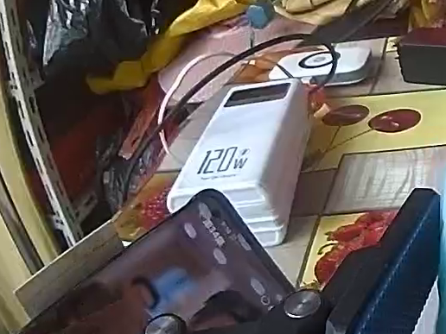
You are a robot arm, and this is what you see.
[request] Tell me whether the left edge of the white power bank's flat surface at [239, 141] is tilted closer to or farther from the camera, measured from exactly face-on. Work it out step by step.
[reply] Normal (right, down, forward): [-0.31, -0.84, -0.44]
Result: farther
